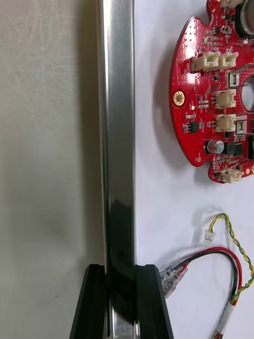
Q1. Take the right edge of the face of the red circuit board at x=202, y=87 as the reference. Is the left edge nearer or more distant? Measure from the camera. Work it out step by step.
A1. Normal (right, down, forward): [0.29, 0.18, -0.94]
Result: Nearer

